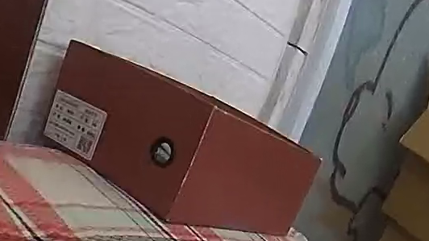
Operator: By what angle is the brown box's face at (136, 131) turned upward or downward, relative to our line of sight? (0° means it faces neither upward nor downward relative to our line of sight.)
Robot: 9° up
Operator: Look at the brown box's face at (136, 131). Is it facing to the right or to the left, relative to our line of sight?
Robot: left
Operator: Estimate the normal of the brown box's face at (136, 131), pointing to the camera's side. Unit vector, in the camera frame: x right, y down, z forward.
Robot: (-0.47, -0.16, -0.87)
